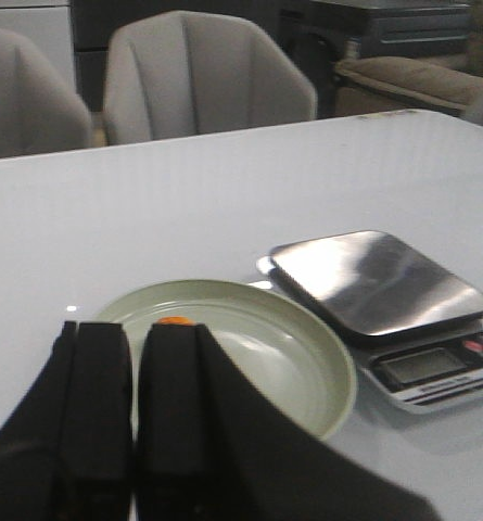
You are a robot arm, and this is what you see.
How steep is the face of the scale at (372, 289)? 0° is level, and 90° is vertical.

1°

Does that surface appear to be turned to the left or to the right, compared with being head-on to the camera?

right

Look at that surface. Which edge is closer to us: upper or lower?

lower

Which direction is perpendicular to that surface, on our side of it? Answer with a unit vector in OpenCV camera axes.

x=0.09, y=-0.85, z=-0.52

